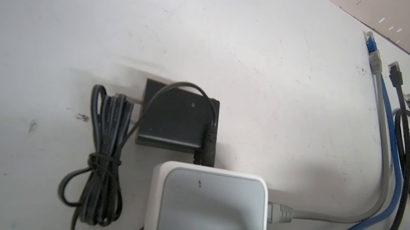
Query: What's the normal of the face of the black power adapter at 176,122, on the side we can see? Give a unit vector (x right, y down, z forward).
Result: [0.40, -0.28, -0.87]
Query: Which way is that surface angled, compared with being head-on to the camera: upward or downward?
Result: upward
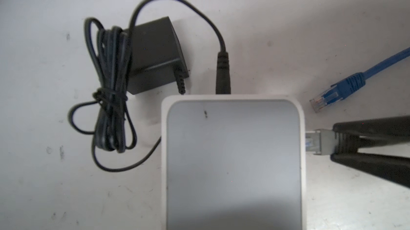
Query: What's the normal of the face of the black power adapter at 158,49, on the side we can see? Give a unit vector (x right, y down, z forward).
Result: [-0.11, -0.11, -0.99]
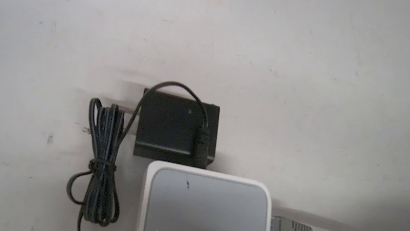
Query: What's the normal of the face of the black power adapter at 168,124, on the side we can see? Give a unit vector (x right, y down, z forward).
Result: [0.32, -0.42, -0.85]
